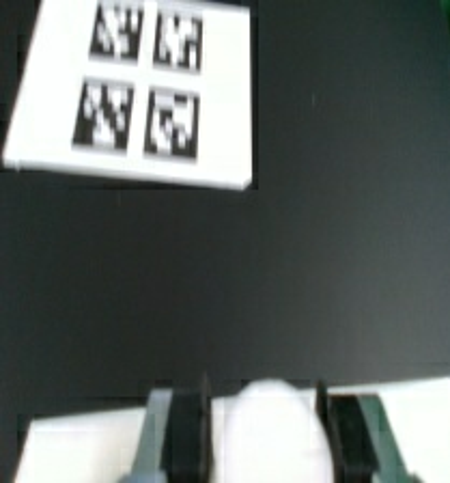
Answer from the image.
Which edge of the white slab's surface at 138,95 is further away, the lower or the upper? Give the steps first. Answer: Normal (right, down, forward): (0.06, -0.52, -0.85)
Result: the upper edge
